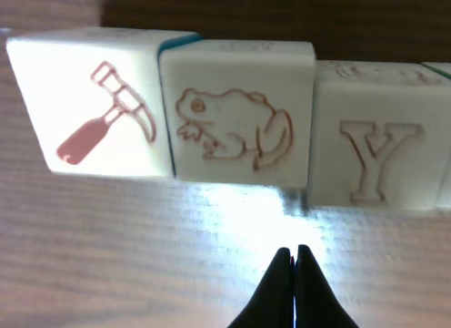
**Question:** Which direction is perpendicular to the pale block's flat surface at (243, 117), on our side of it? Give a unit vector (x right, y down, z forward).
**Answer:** [-0.23, 0.42, -0.87]

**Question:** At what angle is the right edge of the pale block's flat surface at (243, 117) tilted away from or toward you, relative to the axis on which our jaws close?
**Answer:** 2 degrees toward

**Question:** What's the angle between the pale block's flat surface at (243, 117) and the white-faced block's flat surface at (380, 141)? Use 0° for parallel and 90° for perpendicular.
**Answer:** 0 degrees

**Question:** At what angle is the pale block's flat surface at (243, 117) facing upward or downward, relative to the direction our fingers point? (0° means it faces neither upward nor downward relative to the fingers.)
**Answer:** 0 degrees

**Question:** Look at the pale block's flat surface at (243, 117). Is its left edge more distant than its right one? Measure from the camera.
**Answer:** yes

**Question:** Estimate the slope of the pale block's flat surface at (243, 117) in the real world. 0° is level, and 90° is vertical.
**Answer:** 1 degree

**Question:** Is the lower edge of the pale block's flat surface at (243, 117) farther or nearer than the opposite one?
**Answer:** farther

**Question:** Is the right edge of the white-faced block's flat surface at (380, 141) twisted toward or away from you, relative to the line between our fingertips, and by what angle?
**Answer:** 2 degrees toward

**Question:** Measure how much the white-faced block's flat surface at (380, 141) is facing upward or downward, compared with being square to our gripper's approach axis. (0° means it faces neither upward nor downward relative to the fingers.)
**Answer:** 1 degree down

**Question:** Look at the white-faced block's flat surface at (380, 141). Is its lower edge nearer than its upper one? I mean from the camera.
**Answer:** no

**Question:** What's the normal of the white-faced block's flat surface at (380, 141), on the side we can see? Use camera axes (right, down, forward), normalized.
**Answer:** [-0.23, 0.43, -0.87]

